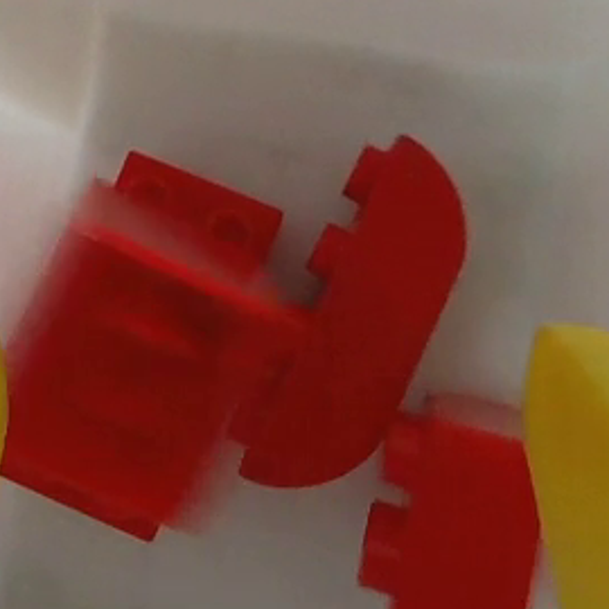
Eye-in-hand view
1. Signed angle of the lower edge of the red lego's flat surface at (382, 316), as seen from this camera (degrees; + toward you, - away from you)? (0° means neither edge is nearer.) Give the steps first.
Normal (right, down, forward): [-0.05, 0.01, -1.00]
Result: -1
